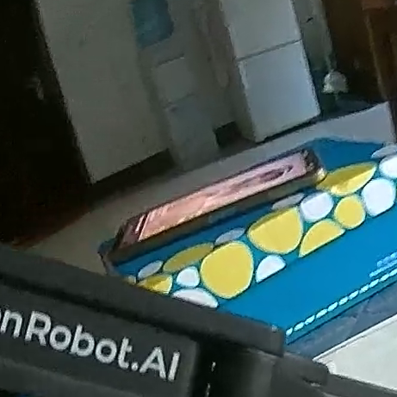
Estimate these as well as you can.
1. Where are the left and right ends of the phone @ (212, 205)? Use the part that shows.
(105, 251) and (321, 163)
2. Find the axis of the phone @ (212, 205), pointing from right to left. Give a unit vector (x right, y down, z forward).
[-0.93, 0.35, 0.13]
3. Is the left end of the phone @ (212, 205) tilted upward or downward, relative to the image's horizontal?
Down
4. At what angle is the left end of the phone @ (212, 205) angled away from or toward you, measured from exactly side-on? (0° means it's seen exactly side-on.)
7° away
